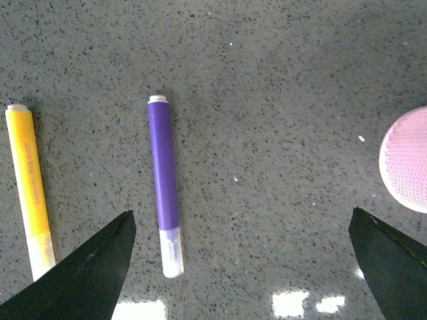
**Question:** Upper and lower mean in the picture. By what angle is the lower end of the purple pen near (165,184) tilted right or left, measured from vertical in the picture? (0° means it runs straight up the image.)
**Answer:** 6° right

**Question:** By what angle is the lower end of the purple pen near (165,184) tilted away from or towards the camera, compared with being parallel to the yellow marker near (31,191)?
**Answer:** 0°

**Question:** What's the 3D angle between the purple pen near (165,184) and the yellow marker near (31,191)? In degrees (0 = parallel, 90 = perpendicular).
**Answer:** 1°

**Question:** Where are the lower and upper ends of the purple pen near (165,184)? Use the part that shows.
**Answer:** (175,277) and (156,95)

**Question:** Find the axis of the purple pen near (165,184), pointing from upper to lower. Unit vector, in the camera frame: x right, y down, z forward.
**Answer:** (0.10, 1.00, 0.01)

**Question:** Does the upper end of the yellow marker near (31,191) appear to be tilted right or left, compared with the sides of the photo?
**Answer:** Left

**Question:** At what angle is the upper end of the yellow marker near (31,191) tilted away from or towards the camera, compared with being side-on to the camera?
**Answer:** 3° towards the camera

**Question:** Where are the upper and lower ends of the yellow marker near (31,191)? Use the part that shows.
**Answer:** (18,104) and (44,278)

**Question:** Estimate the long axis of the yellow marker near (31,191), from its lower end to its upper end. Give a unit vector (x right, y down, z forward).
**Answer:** (-0.12, -0.99, -0.02)

